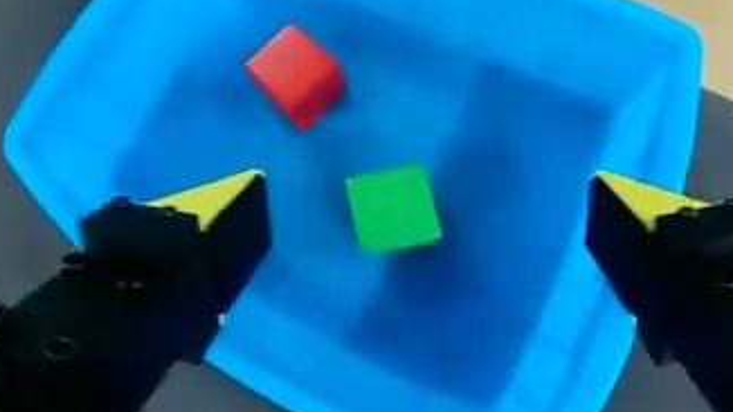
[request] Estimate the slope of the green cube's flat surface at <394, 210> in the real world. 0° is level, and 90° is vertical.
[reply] 6 degrees
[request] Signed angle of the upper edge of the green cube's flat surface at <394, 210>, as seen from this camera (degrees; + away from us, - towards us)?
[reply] 4
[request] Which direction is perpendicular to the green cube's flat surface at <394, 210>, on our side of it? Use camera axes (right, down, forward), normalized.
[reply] x=-0.05, y=-0.09, z=-0.99
